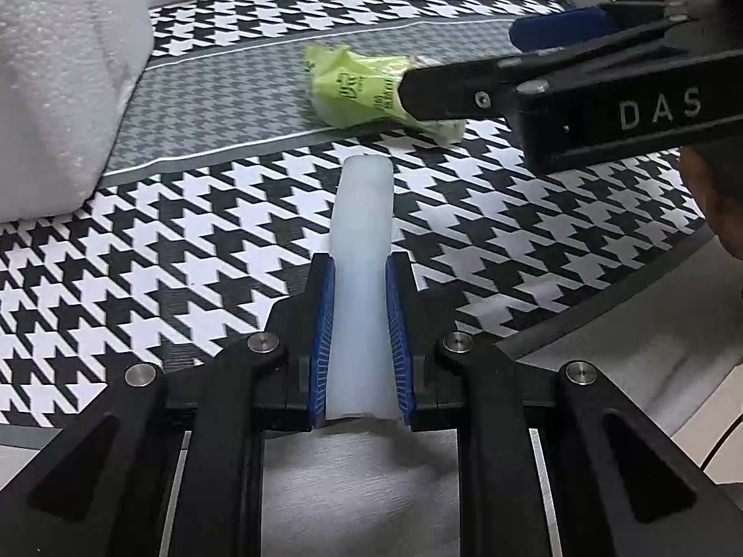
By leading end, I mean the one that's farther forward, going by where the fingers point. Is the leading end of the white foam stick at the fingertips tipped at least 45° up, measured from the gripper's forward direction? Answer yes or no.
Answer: No.
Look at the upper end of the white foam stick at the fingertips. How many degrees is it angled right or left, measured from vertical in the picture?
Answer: Right by 1°.
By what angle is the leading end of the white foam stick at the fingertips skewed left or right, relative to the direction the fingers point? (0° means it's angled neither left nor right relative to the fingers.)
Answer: Right by 2°.
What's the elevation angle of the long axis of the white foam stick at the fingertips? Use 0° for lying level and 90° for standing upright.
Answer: 5°.
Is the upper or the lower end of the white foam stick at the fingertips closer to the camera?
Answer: Lower.
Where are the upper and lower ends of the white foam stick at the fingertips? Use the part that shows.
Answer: (363, 155) and (357, 420)
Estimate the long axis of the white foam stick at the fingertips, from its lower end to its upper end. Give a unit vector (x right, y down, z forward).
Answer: [0.00, -0.83, 0.56]
